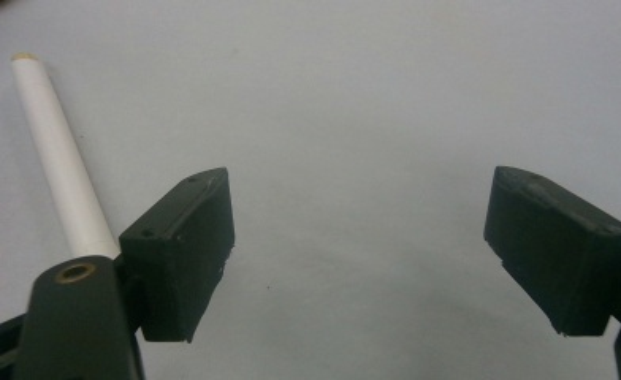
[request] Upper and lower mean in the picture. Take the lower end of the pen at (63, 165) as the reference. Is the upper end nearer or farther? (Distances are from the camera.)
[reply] Farther
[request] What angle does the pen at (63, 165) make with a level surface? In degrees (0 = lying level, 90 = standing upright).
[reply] 1°
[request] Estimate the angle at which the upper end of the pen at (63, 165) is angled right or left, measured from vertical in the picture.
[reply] 19° left
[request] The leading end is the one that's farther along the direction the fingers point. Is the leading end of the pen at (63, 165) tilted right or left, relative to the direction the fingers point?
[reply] Left
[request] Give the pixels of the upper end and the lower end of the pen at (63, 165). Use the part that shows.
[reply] (24, 54) and (96, 263)
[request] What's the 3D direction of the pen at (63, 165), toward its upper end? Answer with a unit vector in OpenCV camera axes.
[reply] x=-0.54, y=-0.70, z=0.47
